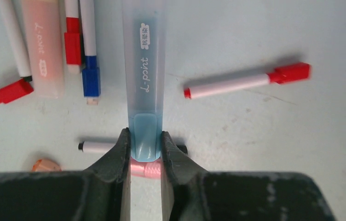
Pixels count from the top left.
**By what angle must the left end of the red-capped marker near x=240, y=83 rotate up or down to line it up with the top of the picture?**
turn it 11° up

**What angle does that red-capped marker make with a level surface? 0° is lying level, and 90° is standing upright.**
2°

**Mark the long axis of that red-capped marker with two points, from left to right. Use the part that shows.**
x=184, y=94 and x=311, y=69

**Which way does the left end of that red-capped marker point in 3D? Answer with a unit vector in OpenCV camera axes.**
[-0.98, 0.19, -0.02]

